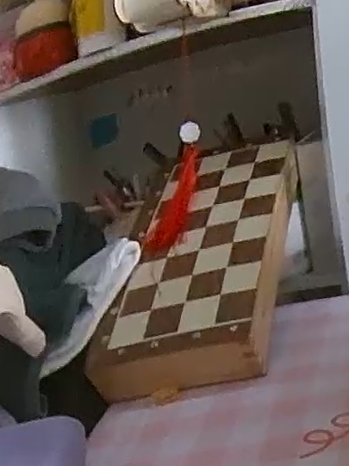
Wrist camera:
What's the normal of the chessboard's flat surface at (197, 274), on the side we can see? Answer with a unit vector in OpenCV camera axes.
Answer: [-0.37, -0.75, -0.55]
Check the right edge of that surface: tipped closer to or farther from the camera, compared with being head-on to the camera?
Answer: closer to the camera
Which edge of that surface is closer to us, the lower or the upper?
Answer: the lower edge
